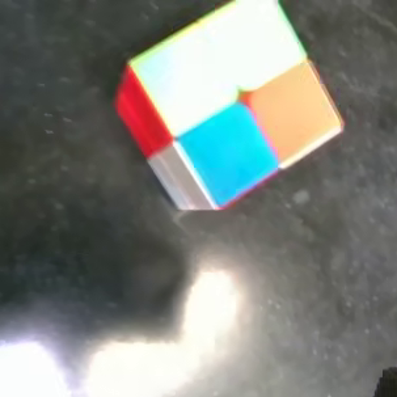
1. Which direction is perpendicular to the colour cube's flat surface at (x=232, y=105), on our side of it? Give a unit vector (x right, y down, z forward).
(0.24, 0.01, -0.97)
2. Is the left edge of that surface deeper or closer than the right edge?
closer
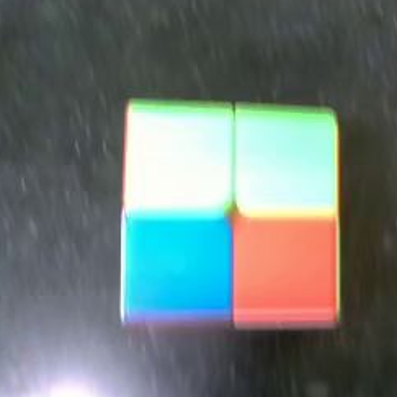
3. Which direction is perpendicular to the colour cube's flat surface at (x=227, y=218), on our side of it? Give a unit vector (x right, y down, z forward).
(-0.11, -0.23, -0.97)
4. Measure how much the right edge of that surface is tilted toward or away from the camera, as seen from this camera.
4 deg toward
